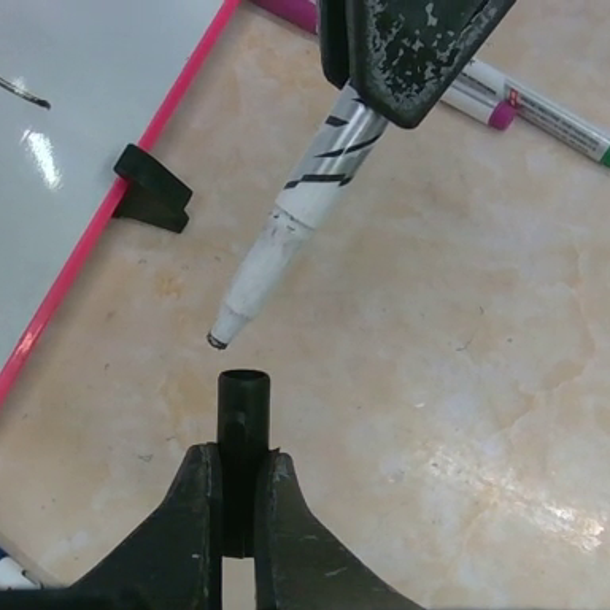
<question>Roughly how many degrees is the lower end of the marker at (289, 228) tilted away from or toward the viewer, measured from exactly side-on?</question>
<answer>away from the viewer by 14°</answer>
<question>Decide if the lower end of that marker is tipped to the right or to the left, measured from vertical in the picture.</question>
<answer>to the left</answer>
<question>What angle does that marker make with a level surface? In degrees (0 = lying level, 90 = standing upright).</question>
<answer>40°</answer>
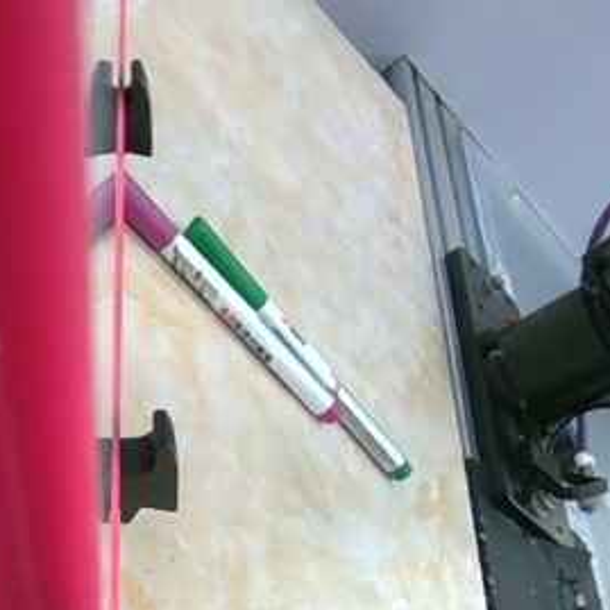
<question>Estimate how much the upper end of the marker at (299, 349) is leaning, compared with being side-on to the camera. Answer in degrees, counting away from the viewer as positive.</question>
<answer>-26</answer>
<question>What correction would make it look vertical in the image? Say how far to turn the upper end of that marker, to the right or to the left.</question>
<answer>turn it to the right by 40°</answer>
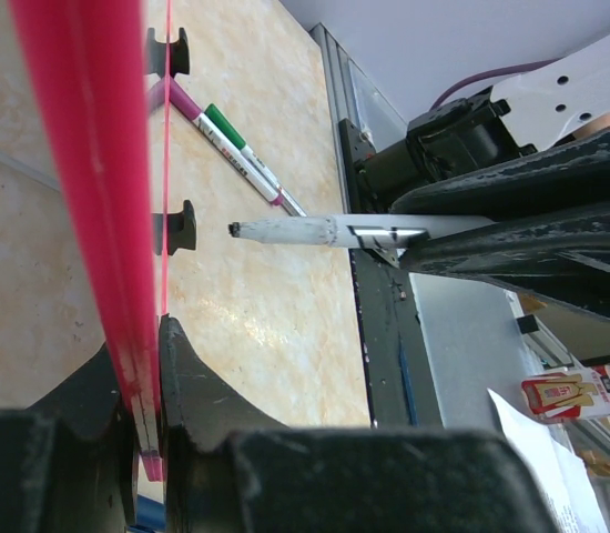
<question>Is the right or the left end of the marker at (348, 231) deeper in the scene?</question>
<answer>the right end</answer>
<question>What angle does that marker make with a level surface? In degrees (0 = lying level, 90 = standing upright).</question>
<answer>49°</answer>
